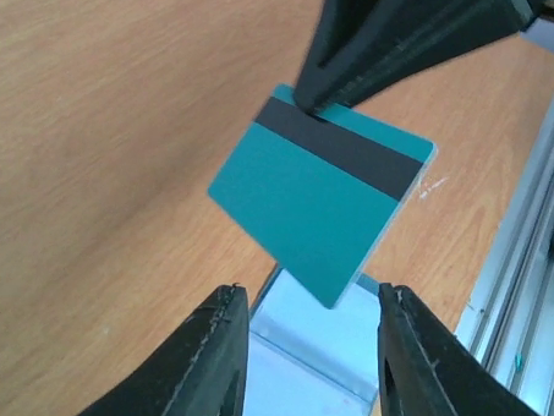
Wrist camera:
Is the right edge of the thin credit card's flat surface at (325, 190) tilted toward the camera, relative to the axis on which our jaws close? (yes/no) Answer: Yes
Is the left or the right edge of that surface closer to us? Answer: The right edge
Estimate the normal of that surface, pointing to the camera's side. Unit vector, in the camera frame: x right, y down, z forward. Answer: (-0.65, -0.31, -0.69)
